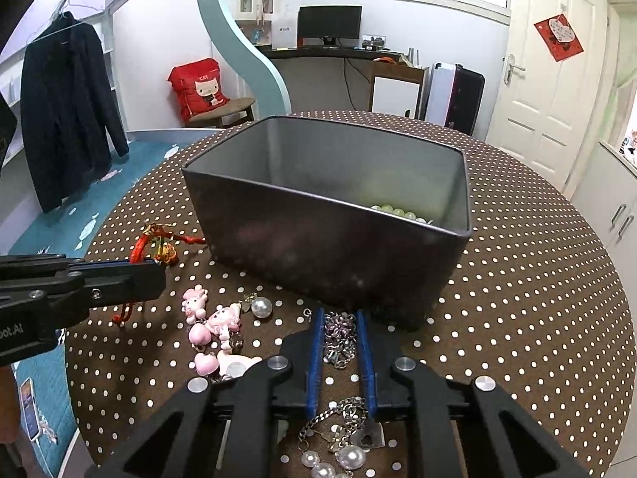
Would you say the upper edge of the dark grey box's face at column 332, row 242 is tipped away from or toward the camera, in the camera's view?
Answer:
toward
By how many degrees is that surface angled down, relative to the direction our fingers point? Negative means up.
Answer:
30
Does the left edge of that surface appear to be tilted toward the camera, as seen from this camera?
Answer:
no
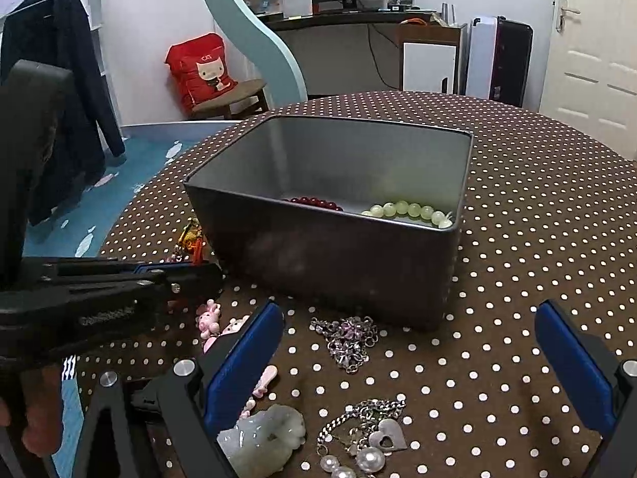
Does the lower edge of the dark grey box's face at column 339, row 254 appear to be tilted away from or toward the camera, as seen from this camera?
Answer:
away
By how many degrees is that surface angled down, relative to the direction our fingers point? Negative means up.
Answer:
23
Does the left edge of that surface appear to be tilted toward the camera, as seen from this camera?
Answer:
no
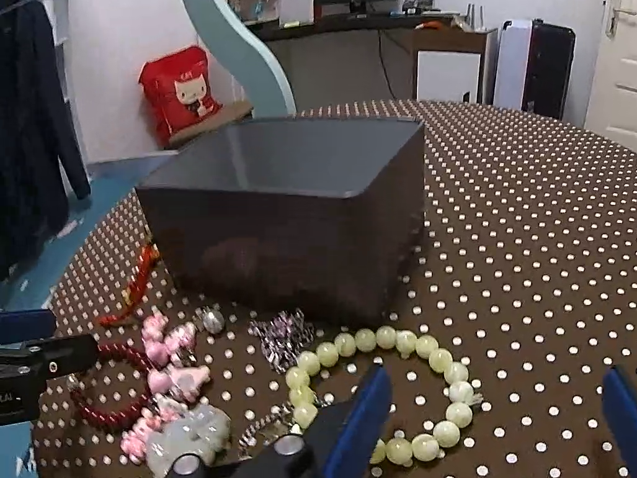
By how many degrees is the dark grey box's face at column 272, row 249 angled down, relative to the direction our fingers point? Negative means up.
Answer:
24
